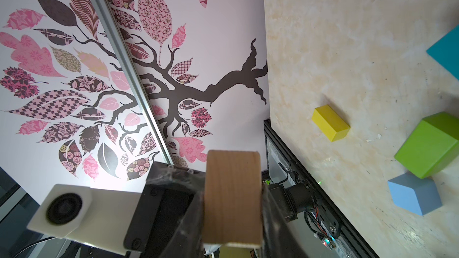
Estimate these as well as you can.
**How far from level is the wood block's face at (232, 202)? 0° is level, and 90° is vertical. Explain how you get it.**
Normal (right, down, forward): (-0.02, -0.26, -0.97)
Up: (-0.96, 0.26, -0.12)
Result: 86°

